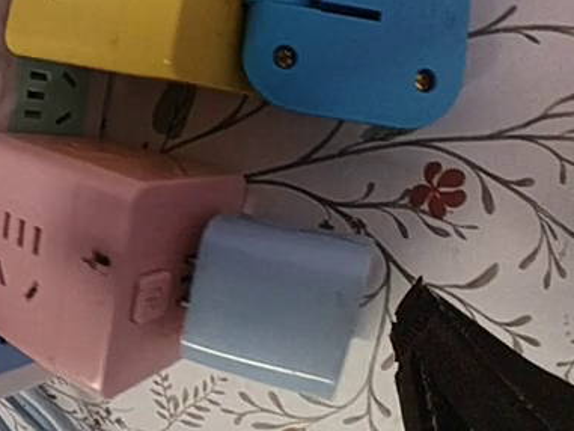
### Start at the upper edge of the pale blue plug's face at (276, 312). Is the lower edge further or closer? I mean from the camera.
Further.

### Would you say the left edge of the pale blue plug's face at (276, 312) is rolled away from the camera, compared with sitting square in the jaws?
Yes.

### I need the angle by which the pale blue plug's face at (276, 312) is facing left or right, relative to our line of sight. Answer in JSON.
{"direction": "left", "degrees": 12}

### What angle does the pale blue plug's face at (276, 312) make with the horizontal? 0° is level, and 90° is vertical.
11°.

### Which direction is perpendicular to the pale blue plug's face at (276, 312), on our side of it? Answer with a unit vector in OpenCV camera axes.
(-0.18, 0.14, -0.97)

